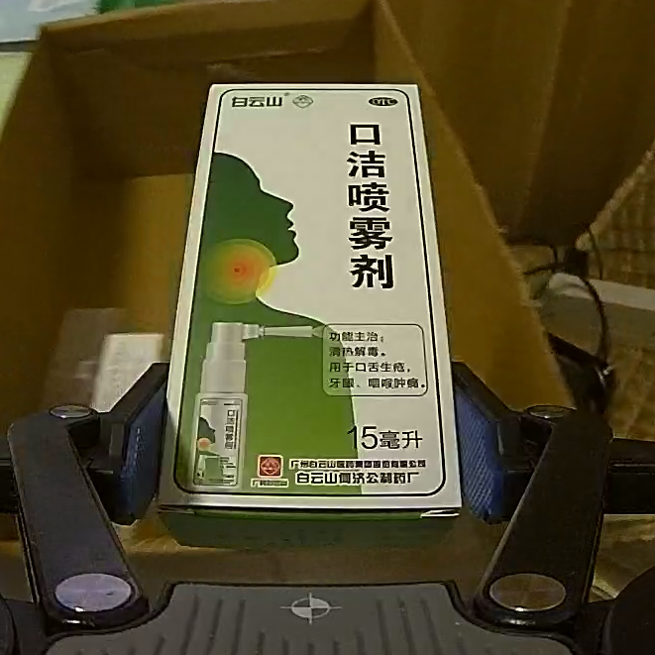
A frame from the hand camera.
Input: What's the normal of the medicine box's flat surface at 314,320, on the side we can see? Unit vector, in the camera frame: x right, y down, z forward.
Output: [0.00, -0.51, -0.86]
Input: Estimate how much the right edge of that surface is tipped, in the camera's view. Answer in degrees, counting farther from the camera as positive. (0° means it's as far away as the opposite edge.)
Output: -1
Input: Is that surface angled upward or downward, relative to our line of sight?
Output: Up.
